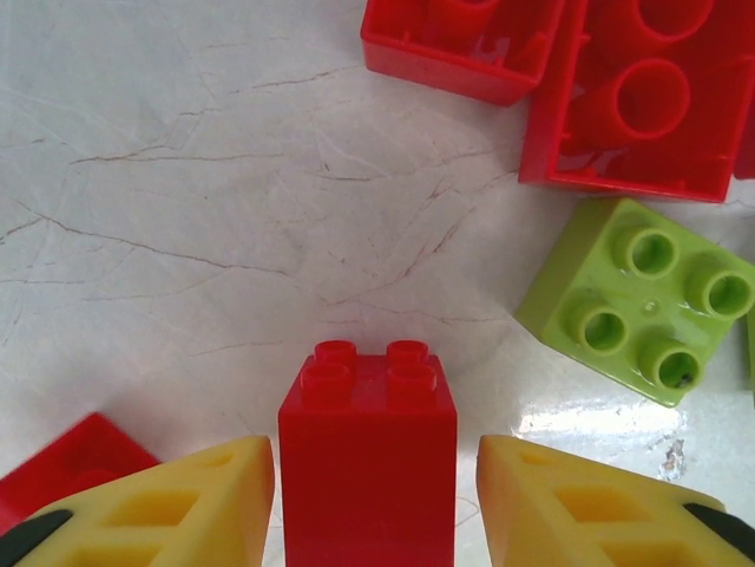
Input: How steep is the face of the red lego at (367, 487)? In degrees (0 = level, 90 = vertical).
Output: 1°
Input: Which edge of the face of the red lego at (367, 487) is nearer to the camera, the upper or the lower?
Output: upper
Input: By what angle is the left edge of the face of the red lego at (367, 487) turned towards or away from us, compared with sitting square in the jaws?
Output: 1° away
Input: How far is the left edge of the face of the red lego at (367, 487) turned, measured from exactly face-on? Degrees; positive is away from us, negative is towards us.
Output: 1
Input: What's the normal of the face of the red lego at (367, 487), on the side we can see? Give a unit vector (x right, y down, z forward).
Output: [0.00, 0.18, -0.98]
